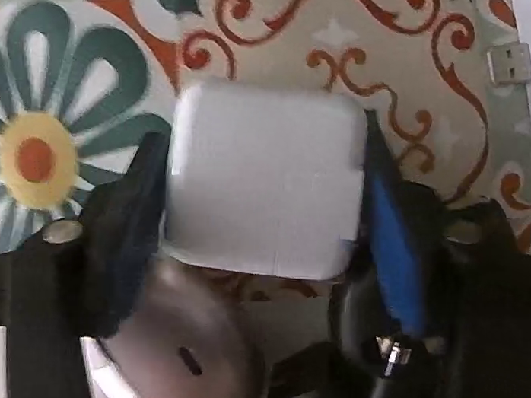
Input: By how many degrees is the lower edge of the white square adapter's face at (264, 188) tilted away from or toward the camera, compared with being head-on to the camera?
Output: 3° away
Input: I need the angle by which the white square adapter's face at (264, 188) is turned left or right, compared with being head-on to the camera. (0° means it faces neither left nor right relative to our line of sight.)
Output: 0°
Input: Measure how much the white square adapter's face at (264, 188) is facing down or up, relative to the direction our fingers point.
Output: 32° up
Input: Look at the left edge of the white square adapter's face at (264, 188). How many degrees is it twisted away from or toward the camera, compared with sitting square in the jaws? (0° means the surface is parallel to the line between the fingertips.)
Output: 1° away
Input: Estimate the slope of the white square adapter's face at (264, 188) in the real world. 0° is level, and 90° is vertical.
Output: 3°
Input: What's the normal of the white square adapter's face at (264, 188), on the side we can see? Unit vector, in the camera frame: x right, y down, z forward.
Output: x=0.00, y=0.08, z=-1.00
